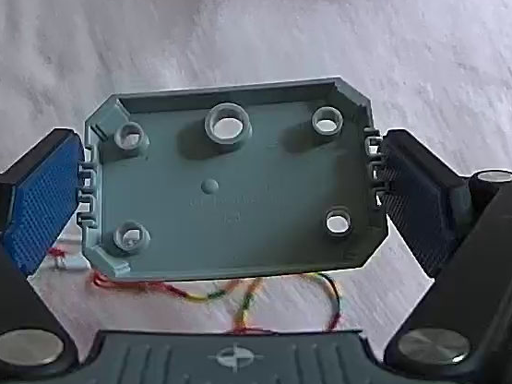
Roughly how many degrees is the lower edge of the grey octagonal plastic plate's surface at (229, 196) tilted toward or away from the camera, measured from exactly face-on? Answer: 8° toward
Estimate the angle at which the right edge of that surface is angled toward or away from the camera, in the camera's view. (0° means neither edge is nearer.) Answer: 4° toward
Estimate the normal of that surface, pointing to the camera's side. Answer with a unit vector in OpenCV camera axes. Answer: (-0.03, -0.14, -0.99)
